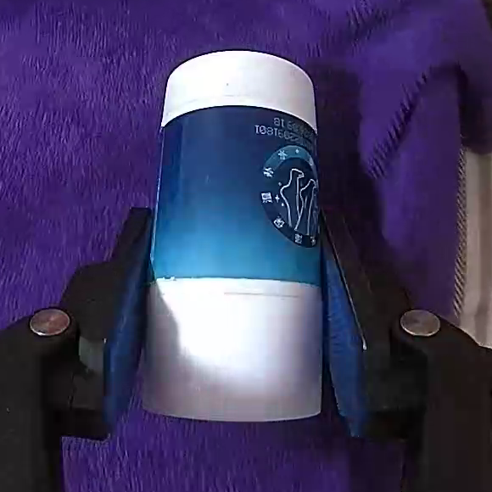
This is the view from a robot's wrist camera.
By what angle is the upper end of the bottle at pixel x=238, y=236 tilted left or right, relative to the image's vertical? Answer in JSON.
{"direction": "right", "degrees": 1}

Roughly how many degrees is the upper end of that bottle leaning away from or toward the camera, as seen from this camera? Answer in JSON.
{"direction": "away", "degrees": 11}

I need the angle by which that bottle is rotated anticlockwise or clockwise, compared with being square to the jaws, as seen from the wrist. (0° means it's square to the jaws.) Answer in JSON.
{"direction": "clockwise", "degrees": 1}

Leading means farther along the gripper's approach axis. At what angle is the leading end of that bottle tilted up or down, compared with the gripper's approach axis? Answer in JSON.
{"direction": "up", "degrees": 49}

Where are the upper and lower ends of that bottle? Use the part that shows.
x=241, y=50 and x=234, y=421

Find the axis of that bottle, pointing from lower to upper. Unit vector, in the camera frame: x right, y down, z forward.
[0.01, -0.99, 0.15]

